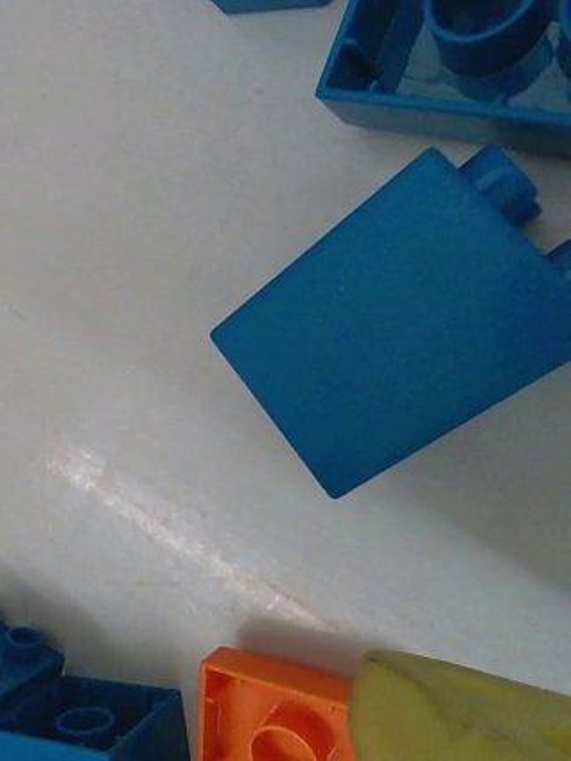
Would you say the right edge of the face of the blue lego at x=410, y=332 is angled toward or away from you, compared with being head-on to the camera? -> toward
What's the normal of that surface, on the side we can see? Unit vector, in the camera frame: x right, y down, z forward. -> [-0.28, 0.04, -0.96]
